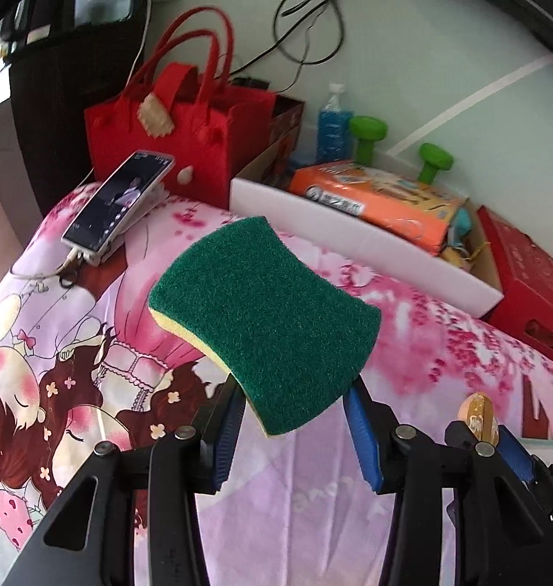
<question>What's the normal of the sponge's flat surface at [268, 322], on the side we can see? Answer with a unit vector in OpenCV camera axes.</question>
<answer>(0.10, -0.45, -0.89)</answer>
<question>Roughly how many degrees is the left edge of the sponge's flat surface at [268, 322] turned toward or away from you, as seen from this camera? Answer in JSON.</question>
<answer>{"direction": "toward", "degrees": 5}</answer>
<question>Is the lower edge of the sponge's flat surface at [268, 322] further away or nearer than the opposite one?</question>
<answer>nearer</answer>
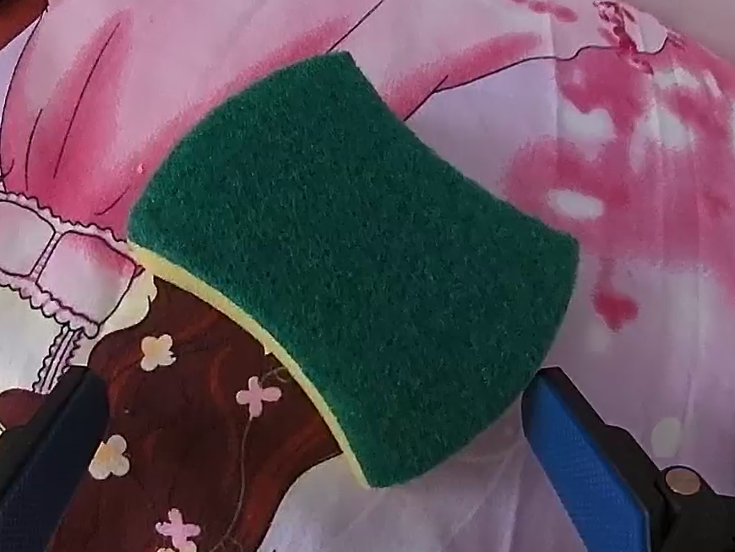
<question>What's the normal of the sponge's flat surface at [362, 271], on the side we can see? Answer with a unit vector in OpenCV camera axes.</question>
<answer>(0.13, -0.30, -0.95)</answer>
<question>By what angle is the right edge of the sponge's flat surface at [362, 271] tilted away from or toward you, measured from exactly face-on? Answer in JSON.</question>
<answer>{"direction": "away", "degrees": 7}</answer>
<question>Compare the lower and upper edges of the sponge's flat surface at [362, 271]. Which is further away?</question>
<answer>upper</answer>
